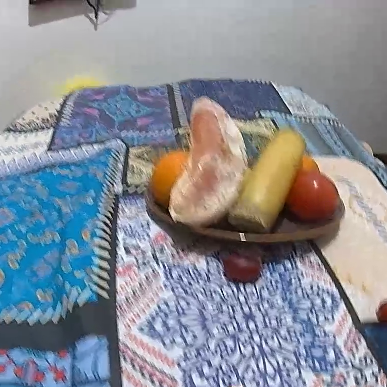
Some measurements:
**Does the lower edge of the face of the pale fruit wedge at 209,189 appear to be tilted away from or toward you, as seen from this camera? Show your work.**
Normal (right, down, forward): [0.08, -0.29, -0.95]
Result: toward

